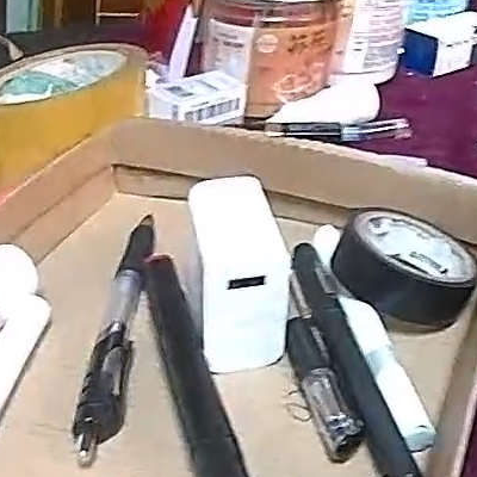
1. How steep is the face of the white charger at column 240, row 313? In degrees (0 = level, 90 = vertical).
85 deg.
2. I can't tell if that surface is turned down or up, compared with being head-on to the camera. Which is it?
Down.
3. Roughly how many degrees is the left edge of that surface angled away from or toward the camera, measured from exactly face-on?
16 deg toward.
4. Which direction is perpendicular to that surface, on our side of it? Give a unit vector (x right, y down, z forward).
x=0.22, y=0.43, z=-0.87
